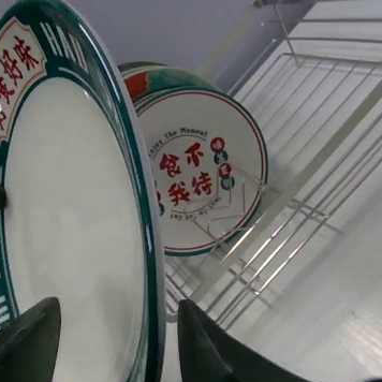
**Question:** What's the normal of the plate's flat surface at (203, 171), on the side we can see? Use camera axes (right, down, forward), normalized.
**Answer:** x=0.17, y=0.17, z=-0.97

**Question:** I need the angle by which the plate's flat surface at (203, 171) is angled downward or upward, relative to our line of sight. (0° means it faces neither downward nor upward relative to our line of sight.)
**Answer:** 7° down

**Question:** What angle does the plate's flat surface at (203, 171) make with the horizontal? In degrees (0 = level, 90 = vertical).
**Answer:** 68°

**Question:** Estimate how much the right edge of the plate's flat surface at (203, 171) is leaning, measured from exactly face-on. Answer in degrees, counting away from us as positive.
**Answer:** 11

